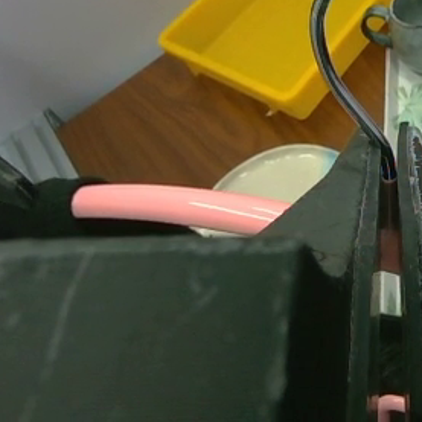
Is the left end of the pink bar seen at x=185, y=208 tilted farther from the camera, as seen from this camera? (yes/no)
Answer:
Yes
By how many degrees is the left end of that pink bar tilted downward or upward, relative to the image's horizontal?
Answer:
6° up
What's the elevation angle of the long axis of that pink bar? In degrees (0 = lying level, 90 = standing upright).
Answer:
7°
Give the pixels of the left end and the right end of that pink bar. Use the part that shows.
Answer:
x=73, y=196 and x=288, y=219
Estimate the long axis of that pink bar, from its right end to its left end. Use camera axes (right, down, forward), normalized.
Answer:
x=-0.74, y=-0.10, z=0.66
